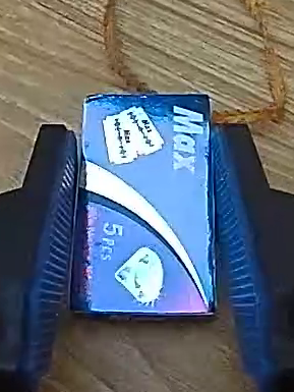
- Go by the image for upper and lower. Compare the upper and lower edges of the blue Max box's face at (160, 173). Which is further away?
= upper
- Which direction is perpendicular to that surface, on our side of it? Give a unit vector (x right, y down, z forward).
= [-0.01, -0.35, -0.94]
